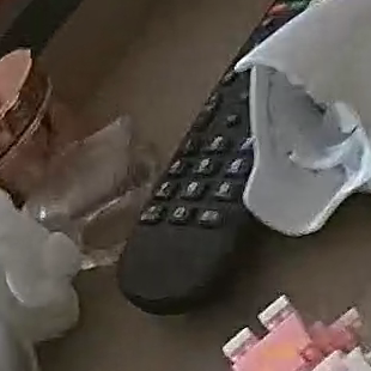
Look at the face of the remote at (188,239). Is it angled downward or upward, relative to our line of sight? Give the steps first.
Normal (right, down, forward): x=-0.50, y=-0.64, z=-0.59
Result: up
